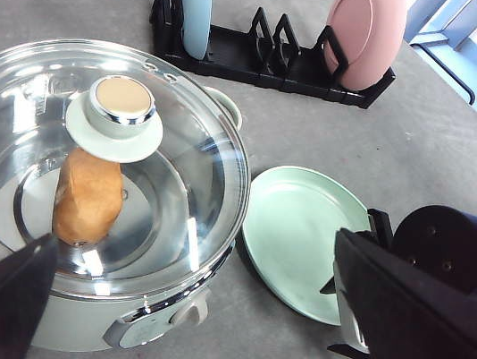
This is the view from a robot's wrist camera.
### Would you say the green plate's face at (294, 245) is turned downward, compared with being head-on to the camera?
No.

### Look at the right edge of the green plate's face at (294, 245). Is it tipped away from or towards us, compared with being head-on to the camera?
Away.

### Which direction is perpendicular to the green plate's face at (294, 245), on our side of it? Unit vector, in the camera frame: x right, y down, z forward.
(0.40, -0.55, -0.73)

